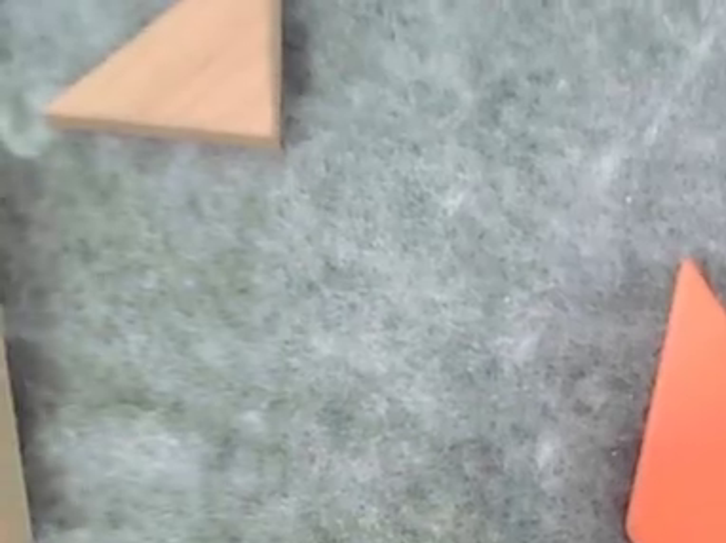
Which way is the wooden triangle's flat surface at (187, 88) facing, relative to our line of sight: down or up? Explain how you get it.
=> Normal (right, down, forward): (-0.10, -0.16, -0.98)
Result: up
